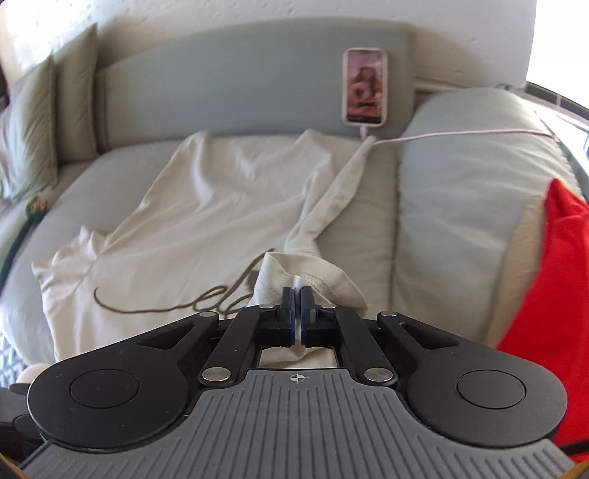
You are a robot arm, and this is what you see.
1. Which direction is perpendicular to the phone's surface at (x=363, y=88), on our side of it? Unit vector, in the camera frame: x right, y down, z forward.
(-0.31, 0.36, -0.88)
